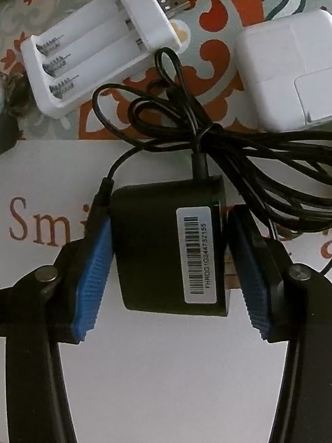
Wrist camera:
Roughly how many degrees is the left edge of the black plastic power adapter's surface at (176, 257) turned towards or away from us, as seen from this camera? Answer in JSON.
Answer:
{"direction": "away", "degrees": 13}
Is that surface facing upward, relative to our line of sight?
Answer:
No
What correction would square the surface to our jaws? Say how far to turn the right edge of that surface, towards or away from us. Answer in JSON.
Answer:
{"turn": "away", "degrees": 13}
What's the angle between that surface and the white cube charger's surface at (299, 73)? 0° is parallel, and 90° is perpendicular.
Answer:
8 degrees
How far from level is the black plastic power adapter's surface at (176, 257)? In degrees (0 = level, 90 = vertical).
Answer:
8 degrees
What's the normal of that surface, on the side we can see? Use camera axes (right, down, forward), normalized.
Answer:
(-0.24, 0.28, -0.93)
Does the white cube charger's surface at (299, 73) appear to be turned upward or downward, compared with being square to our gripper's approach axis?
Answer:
Up
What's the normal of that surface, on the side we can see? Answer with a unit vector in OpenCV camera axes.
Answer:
(-0.23, 0.14, -0.96)
